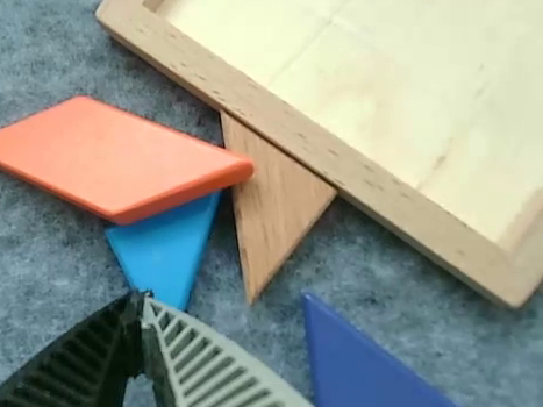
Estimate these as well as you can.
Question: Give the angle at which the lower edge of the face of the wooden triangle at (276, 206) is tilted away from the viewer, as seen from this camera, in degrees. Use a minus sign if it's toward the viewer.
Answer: -7

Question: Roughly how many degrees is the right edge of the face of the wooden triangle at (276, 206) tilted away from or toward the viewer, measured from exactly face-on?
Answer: Away by 2 degrees

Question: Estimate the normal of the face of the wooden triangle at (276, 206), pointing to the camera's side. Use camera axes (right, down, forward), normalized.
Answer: [0.03, -0.12, -0.99]

